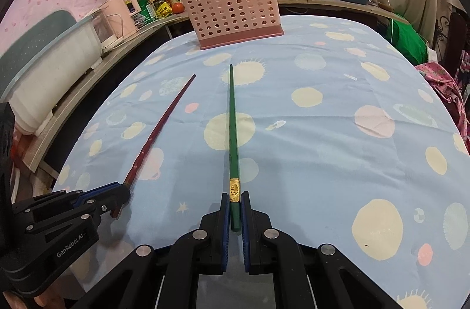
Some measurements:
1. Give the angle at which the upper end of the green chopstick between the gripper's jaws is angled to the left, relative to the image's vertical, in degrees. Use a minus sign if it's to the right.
2
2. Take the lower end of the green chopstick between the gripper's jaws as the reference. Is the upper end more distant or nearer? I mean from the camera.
More distant
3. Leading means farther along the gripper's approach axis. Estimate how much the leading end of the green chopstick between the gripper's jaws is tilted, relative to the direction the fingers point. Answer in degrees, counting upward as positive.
37
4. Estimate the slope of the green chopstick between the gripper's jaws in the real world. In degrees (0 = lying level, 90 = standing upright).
2 degrees
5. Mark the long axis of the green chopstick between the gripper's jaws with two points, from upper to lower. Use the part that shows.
[230, 64] and [236, 232]
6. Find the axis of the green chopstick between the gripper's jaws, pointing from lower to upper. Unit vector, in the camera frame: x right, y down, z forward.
[-0.03, -0.79, 0.61]
